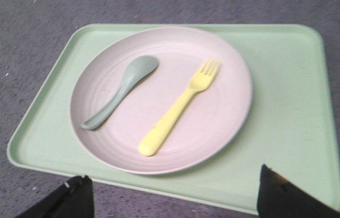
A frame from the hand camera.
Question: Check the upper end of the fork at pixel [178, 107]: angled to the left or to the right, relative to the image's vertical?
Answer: Right.

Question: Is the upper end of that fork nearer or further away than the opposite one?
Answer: Further away.

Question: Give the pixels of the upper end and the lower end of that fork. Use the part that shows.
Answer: [216, 59] and [142, 154]

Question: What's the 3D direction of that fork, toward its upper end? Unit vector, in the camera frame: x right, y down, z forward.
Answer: [0.57, -0.71, 0.41]

